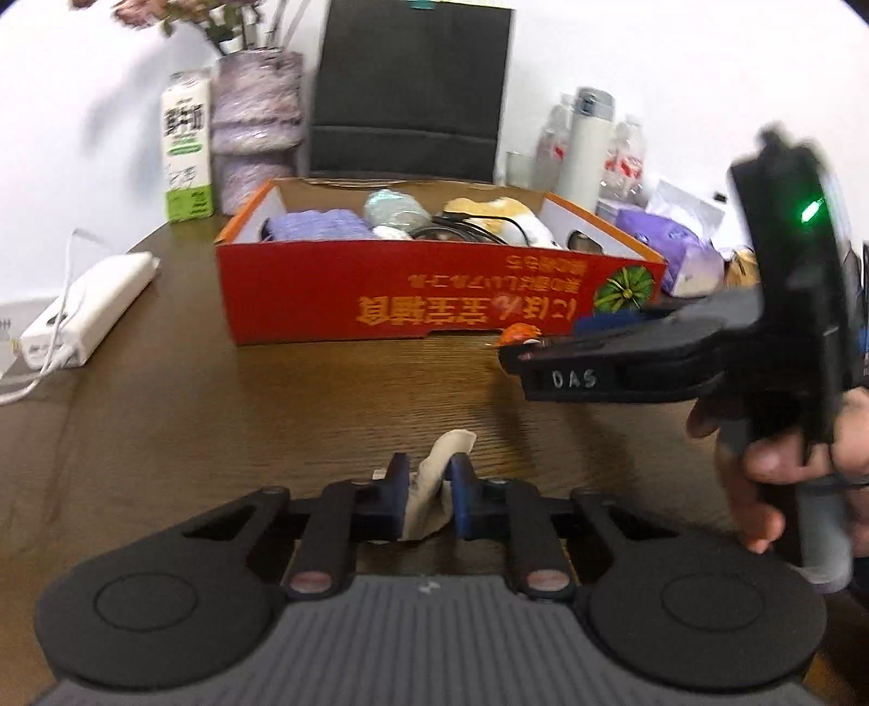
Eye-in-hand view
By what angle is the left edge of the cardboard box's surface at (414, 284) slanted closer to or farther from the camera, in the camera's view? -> 11° closer to the camera
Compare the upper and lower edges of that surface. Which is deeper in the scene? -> the lower edge
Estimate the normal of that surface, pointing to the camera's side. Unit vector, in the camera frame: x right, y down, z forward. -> (0.21, 0.59, -0.78)
